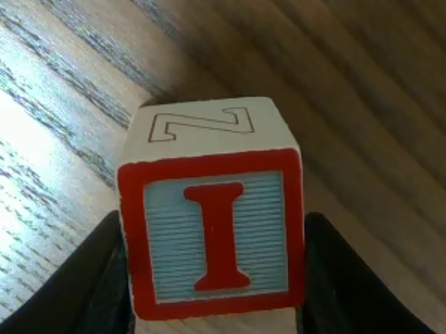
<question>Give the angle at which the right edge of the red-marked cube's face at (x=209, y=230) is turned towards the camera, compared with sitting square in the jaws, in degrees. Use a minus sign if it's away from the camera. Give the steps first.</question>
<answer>Normal (right, down, forward): x=0.06, y=0.32, z=-0.95
Line between the fingertips: x=1.00, y=0.01, z=0.02
Result: -2</answer>
